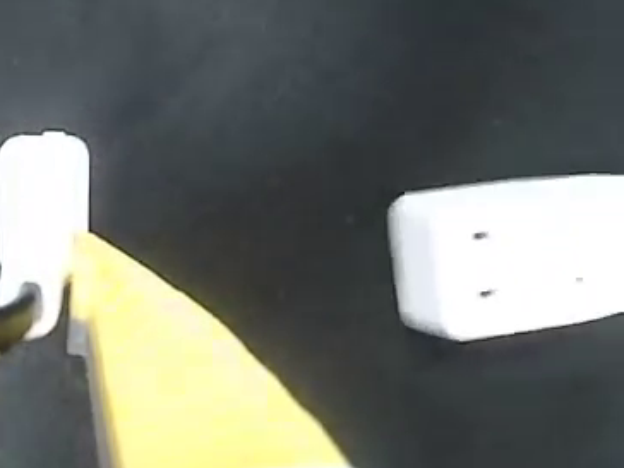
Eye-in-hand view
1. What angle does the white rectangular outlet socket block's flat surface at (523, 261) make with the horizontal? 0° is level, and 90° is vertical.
1 degree.
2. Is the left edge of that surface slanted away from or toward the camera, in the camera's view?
Toward the camera.
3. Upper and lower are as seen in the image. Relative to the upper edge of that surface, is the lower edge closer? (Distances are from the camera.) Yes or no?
No.
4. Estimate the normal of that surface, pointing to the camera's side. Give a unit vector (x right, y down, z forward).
[0.37, 0.14, -0.92]
